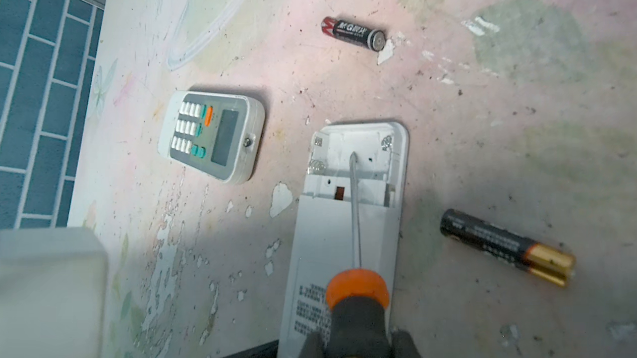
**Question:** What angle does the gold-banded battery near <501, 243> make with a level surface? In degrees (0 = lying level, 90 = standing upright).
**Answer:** 1°

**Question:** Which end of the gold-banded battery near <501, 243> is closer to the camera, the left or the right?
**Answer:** the right end

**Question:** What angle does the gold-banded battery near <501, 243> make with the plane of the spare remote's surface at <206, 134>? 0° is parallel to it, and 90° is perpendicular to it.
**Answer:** 1°

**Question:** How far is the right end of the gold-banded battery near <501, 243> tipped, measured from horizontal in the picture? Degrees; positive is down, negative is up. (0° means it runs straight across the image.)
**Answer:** 24

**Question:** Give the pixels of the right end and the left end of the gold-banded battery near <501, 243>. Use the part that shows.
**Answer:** <572, 275> and <441, 217>

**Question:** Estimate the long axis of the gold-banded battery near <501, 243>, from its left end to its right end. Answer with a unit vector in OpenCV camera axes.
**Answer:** x=0.65, y=0.30, z=-0.69

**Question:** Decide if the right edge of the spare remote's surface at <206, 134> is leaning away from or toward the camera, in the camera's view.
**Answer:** toward the camera

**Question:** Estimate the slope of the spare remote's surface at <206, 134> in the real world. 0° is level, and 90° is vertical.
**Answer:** 1°

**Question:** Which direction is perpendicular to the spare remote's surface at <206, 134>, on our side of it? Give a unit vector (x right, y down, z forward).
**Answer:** x=-0.70, y=-0.14, z=-0.70

